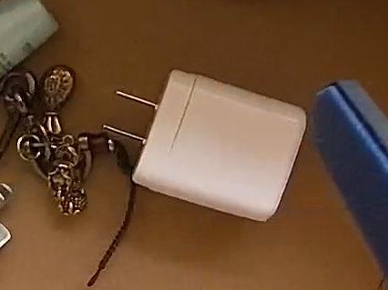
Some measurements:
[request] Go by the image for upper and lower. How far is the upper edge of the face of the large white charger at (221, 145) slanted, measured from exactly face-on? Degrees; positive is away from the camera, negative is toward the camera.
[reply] -5
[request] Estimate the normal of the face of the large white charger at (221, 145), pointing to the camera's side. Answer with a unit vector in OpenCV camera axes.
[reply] (0.08, 0.09, -0.99)
